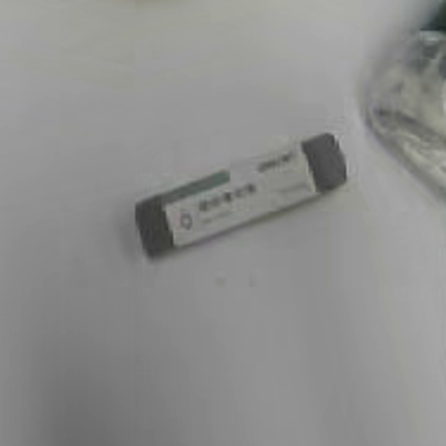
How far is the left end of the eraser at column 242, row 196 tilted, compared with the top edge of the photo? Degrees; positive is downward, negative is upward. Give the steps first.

Ends: left column 140, row 235; right column 344, row 158
Result: 21

